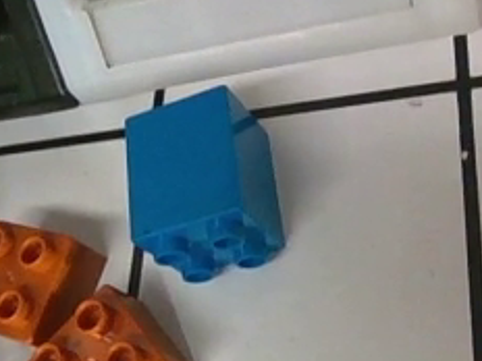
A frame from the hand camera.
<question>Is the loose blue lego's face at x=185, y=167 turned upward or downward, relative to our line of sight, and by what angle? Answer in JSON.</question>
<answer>{"direction": "up", "degrees": 27}</answer>
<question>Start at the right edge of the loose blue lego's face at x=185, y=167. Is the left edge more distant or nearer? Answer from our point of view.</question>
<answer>more distant</answer>
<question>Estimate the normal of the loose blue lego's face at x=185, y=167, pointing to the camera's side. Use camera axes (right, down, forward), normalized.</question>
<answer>(-0.39, -0.39, -0.83)</answer>
